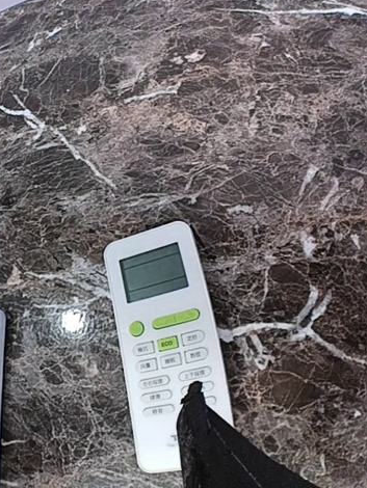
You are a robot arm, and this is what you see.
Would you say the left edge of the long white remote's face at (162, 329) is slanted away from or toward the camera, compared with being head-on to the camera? away
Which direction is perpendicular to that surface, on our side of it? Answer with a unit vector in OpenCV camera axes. (-0.18, -0.27, -0.95)
